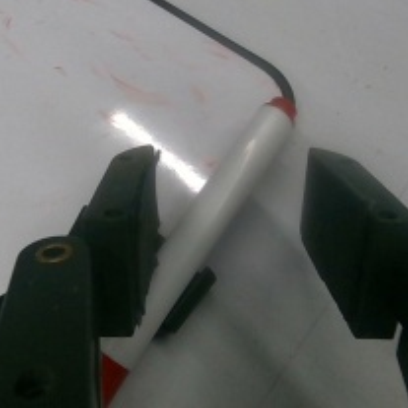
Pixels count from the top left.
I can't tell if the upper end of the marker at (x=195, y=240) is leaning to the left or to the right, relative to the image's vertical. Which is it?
right
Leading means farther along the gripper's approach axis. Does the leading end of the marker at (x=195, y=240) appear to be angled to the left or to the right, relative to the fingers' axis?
right
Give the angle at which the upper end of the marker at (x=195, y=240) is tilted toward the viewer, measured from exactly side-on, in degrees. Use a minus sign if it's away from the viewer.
-22
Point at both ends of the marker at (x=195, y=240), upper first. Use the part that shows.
(x=284, y=97) and (x=97, y=399)
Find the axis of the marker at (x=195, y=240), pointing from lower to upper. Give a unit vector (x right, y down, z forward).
x=0.49, y=-0.77, z=0.40
